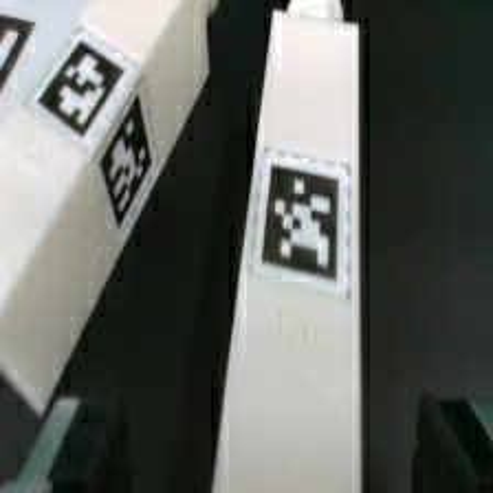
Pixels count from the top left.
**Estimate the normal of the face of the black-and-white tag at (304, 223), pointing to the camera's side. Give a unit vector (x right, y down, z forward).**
x=-0.02, y=-0.59, z=-0.81

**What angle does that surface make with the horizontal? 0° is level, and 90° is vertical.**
1°

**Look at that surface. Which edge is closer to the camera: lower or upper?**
Lower

